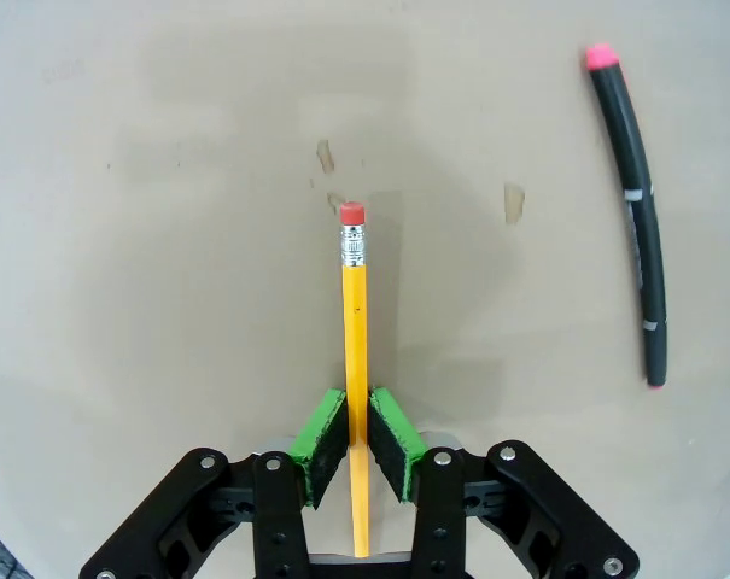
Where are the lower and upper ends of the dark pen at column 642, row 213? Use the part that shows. column 656, row 386 and column 596, row 45
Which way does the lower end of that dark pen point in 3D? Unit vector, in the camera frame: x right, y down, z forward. x=0.38, y=0.86, z=0.34
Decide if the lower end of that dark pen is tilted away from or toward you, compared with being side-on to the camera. Away
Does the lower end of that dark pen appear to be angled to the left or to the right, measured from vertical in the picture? Right
